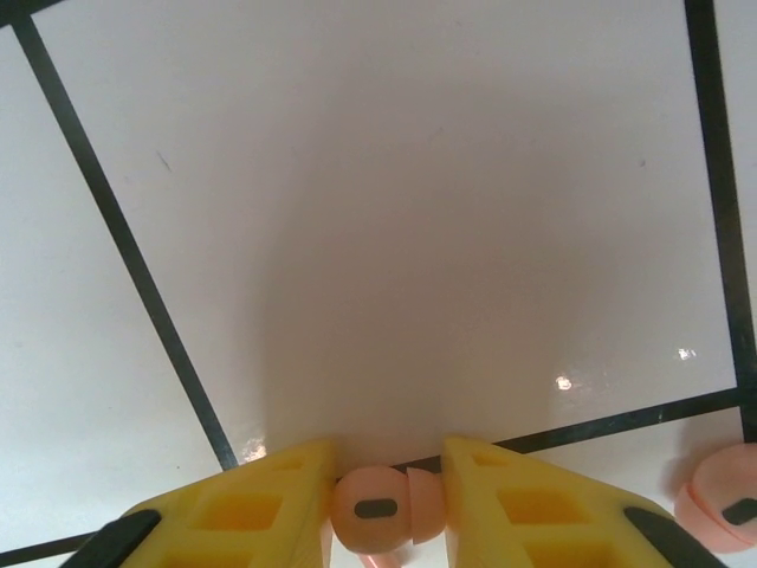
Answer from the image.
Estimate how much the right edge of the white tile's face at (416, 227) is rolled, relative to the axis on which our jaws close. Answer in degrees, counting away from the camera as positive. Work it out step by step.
Normal (right, down, forward): [-0.08, 0.28, -0.96]
Line between the fingertips: [1.00, -0.02, -0.01]
Result: -4
